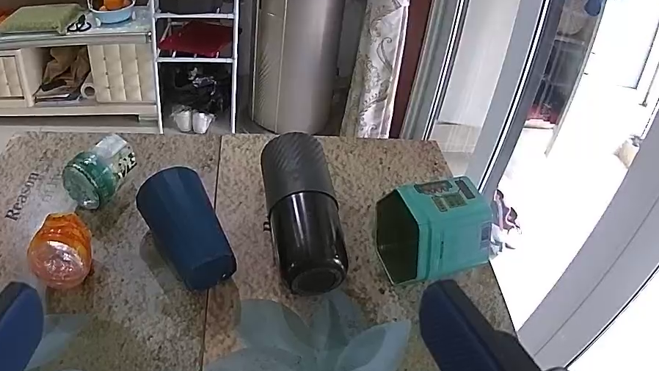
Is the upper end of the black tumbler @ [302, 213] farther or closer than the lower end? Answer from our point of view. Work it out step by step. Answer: Ends: upper [286, 133]; lower [317, 294]
Axis, lower to upper (right, down, forward): x=-0.20, y=-0.78, z=0.60
Result: Farther
